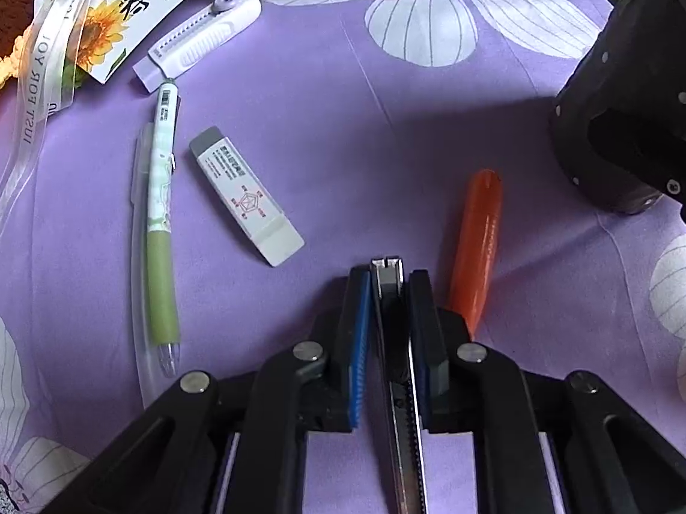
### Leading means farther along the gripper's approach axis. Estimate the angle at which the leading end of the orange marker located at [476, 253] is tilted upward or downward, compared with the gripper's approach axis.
51° up

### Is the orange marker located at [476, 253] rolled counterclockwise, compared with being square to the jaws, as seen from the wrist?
Nope

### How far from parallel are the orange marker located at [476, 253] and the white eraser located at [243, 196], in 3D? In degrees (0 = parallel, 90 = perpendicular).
54°

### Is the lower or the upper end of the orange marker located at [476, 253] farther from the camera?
Upper

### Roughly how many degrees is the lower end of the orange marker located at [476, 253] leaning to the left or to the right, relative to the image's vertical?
8° left

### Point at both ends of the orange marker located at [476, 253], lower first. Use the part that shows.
[462, 336] and [486, 169]

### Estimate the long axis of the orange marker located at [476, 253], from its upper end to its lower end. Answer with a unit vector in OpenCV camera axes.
[-0.24, 0.95, -0.19]

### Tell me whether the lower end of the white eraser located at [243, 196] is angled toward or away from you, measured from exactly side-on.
Toward

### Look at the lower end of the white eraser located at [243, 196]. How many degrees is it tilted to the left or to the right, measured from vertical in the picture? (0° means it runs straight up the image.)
36° right

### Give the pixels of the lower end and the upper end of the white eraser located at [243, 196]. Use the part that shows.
[289, 256] and [201, 133]

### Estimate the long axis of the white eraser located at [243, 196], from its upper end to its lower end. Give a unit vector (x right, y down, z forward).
[0.64, 0.74, -0.20]

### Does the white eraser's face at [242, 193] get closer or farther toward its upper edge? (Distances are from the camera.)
Farther

